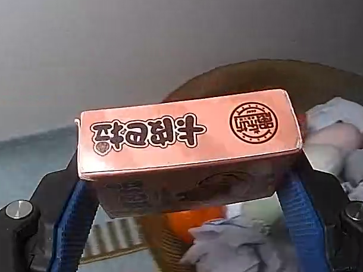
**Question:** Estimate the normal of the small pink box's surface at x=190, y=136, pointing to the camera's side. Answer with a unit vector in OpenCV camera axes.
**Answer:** x=0.01, y=-0.32, z=-0.95

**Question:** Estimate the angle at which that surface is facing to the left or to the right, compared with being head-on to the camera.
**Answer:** Right by 2 degrees.

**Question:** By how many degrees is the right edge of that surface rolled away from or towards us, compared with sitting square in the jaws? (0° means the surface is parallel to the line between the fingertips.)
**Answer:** 0 degrees.

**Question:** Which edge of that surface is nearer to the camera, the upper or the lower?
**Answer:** Lower.

